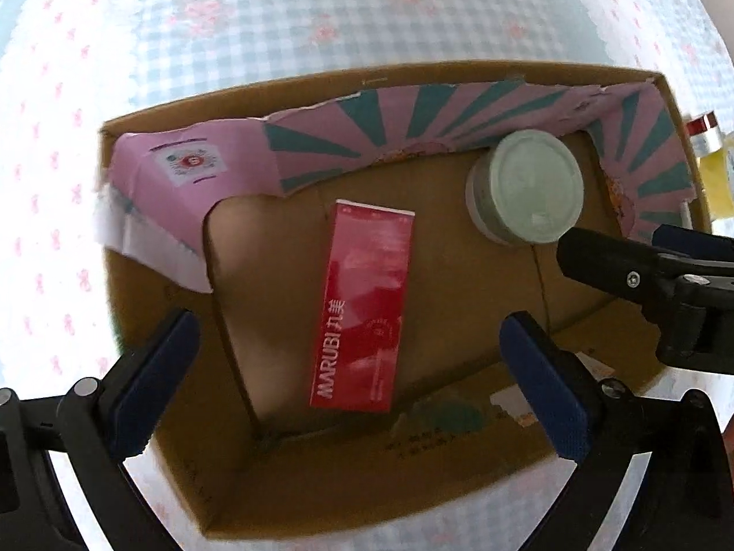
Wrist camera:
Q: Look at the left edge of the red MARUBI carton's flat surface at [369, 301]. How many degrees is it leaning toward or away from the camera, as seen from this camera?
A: Toward by 9 degrees.
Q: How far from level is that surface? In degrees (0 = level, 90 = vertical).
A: 1 degree.
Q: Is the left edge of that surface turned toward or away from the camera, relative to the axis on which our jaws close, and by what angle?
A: Toward by 5 degrees.
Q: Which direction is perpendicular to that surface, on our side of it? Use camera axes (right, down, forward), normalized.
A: (0.15, 0.02, -0.99)
